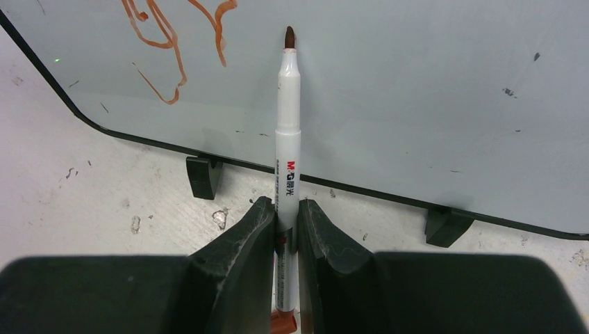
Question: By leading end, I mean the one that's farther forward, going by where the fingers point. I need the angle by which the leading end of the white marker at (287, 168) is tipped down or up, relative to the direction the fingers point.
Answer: 61 deg up.

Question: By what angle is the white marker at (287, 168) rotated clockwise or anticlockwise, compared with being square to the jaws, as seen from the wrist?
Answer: 1 deg clockwise.

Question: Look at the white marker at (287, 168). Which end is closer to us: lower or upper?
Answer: The upper end.

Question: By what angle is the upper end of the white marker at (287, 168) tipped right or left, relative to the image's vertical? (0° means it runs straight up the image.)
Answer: 1 deg right.

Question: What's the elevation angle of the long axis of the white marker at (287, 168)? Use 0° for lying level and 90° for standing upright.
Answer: 26 deg.

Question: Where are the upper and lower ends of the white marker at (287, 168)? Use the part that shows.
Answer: (290, 26) and (285, 312)

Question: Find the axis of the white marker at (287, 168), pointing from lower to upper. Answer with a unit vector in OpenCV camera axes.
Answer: (0.02, -0.93, -0.36)

